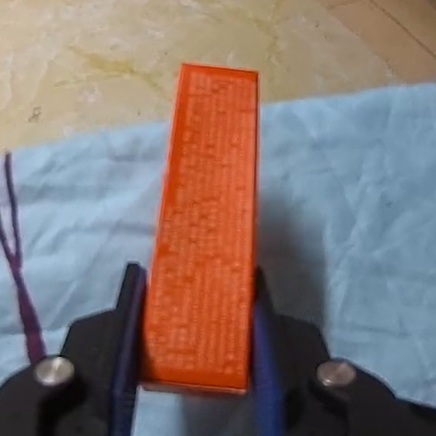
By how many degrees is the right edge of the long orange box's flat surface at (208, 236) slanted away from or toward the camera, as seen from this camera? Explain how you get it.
Normal (right, down, forward): [0.07, -0.43, -0.90]
Result: away from the camera by 3°

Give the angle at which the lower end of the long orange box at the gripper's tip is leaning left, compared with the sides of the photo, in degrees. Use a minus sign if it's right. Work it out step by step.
Ends: lower (190, 391); upper (219, 65)
Result: 5

